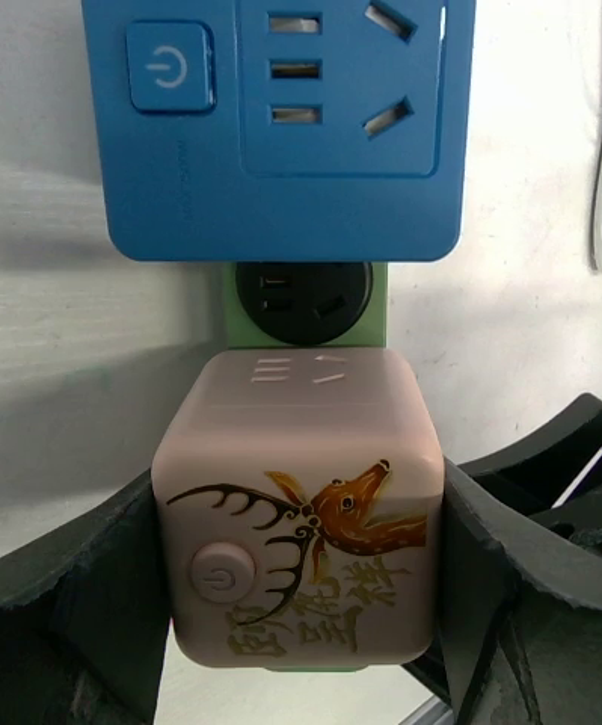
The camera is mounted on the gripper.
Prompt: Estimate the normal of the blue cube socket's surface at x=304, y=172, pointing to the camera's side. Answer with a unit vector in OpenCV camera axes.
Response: [0.02, 0.30, -0.95]

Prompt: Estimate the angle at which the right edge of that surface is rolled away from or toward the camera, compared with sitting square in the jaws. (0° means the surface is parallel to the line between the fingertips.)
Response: 4° away.

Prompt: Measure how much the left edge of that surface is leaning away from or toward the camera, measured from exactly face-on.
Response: 1° toward.

